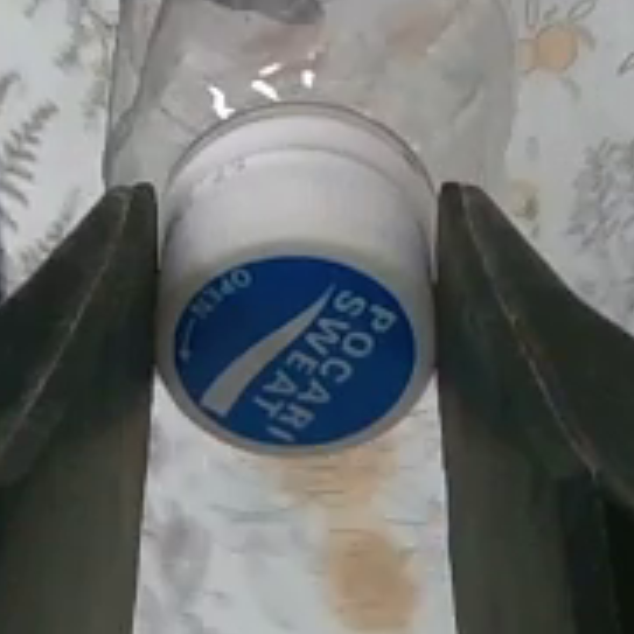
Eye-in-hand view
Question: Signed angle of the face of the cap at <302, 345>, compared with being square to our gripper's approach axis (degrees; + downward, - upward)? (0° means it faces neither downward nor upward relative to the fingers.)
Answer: -28

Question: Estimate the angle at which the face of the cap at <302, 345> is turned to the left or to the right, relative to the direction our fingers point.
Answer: 0°

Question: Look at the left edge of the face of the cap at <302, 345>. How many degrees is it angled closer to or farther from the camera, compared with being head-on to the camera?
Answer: 1° farther

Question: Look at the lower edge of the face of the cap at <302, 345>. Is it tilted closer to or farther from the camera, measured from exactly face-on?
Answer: farther

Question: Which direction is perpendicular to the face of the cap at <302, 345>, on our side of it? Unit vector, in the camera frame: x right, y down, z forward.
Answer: (-0.01, 0.56, -0.83)

